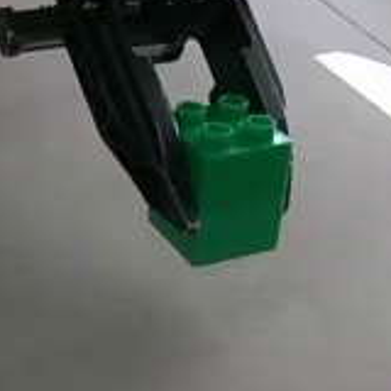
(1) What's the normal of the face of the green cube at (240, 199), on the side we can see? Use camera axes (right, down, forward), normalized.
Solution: x=0.42, y=0.47, z=-0.78
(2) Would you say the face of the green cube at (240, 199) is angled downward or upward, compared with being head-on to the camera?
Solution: Downward
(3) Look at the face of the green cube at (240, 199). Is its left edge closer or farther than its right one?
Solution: Closer
